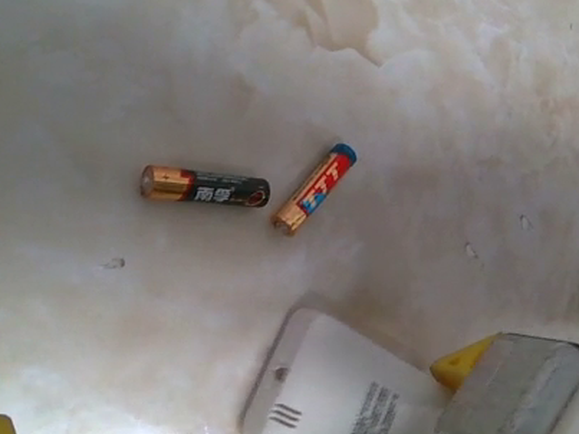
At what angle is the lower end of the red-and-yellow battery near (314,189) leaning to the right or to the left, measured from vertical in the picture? to the left by 40°
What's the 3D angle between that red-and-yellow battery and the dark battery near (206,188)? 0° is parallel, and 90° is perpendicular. 49°
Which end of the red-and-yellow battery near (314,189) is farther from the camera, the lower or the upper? the upper end
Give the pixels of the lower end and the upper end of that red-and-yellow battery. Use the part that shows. (280,231) and (350,147)
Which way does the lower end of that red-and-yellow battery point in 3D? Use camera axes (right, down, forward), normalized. (-0.59, 0.70, -0.40)
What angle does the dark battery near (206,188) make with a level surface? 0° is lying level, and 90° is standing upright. 1°
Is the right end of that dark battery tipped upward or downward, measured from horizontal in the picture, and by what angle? downward by 6°
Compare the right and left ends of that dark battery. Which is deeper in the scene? the right end
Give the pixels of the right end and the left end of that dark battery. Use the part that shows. (269,195) and (141,181)
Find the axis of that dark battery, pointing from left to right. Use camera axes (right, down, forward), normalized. (0.80, 0.07, 0.60)
